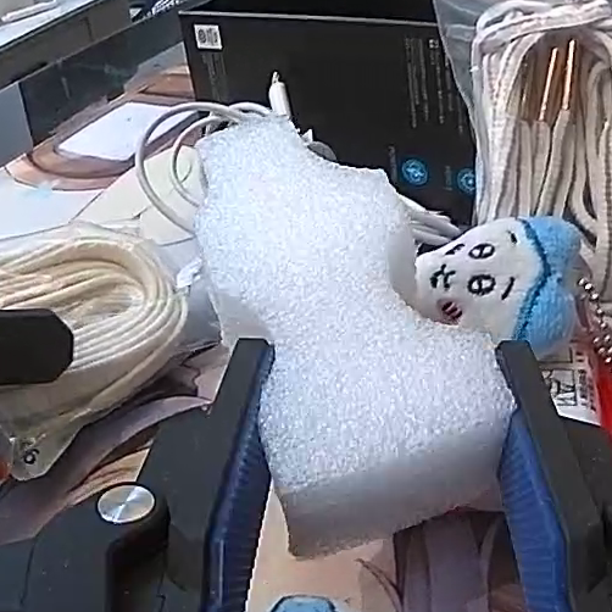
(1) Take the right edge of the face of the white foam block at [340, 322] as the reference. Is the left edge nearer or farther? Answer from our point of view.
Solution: Farther.
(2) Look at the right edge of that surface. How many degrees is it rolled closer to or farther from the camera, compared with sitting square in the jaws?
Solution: 6 degrees closer.
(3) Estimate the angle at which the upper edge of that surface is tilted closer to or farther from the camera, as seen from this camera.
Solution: 41 degrees farther.
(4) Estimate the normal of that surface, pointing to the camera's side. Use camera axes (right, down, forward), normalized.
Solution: [-0.16, -0.67, -0.72]
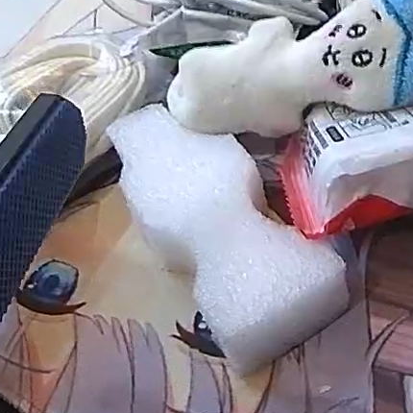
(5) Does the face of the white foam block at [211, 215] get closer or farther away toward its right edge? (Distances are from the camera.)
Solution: Closer.
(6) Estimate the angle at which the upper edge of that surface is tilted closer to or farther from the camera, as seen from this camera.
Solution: 38 degrees farther.
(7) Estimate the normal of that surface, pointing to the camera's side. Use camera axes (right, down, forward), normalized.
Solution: [-0.30, -0.60, -0.74]
